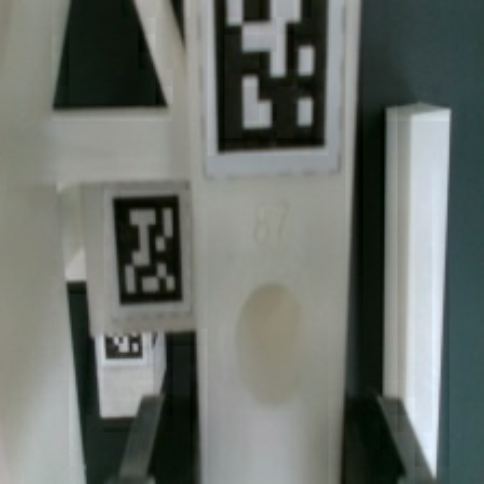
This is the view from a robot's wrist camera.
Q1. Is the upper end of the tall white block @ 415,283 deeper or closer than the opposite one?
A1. closer

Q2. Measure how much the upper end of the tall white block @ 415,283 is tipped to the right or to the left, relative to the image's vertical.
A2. 0°

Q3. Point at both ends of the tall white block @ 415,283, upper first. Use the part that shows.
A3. 416,105 and 415,467

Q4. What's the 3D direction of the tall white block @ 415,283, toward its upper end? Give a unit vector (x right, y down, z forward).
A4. (-0.12, -0.96, -0.24)

